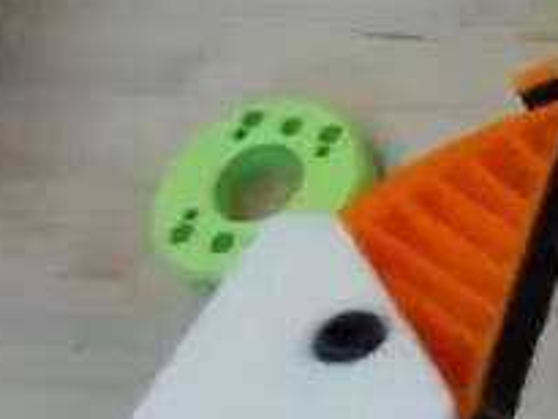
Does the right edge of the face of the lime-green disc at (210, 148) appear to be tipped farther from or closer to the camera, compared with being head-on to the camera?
closer to the camera
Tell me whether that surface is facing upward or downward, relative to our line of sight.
upward
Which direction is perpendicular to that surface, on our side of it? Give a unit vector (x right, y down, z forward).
(-0.42, -0.44, -0.79)
